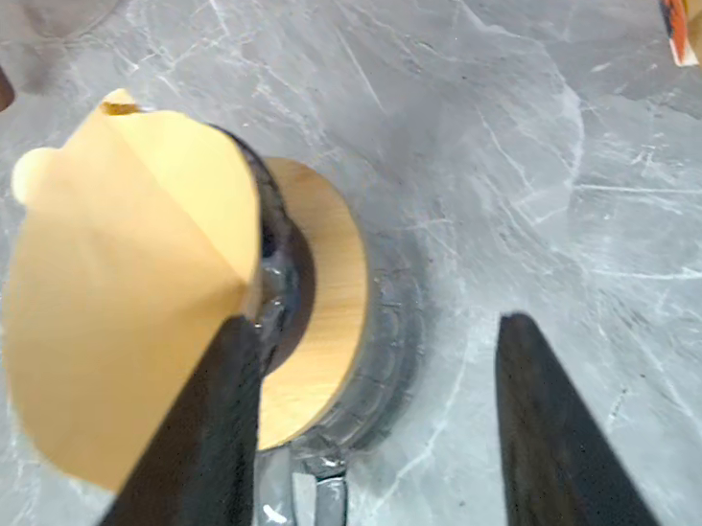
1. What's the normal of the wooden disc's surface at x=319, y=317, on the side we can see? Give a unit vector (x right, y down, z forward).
x=-0.31, y=-0.14, z=-0.94
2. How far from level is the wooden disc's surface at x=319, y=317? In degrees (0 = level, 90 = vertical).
1°
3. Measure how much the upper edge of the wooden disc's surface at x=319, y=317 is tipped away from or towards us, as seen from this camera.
away by 5°
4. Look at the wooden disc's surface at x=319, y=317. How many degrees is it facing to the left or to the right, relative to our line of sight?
left by 21°
